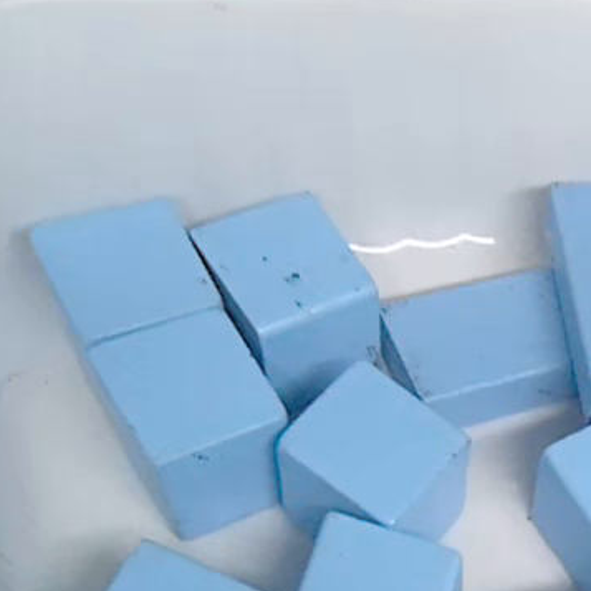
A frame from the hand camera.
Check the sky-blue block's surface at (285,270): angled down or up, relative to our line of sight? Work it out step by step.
Normal (right, down, forward): (-0.11, -0.63, -0.76)
Result: Up
